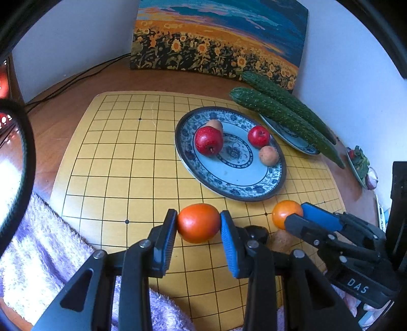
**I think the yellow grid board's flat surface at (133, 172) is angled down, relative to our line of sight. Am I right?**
no

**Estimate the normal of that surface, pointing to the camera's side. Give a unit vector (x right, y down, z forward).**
[0.26, -0.56, -0.79]

